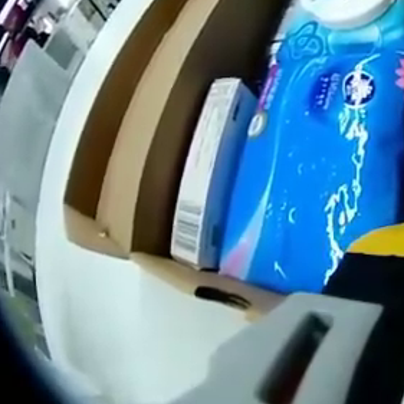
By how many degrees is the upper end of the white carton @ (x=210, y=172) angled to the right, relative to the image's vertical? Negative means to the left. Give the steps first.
Ends: upper (x=240, y=80); lower (x=192, y=267)
Result: 14
